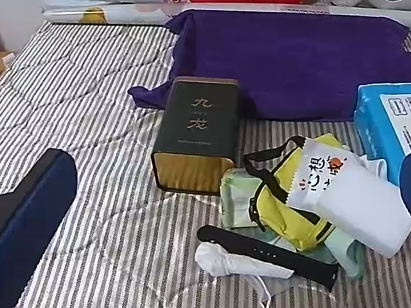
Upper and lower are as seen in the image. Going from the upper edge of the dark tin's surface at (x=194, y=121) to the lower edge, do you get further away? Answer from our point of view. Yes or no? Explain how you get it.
Normal (right, down, forward): x=-0.04, y=-0.66, z=-0.75
Result: no
